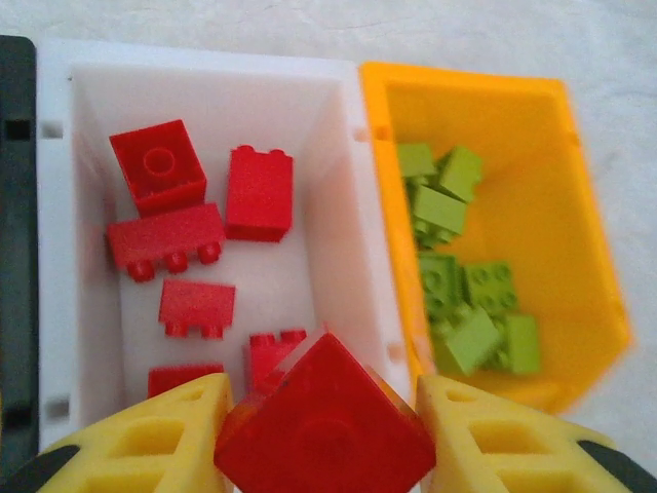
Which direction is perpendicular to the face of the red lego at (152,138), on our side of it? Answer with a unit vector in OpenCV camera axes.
[0.36, -0.07, -0.93]
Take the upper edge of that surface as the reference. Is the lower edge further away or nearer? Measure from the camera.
nearer
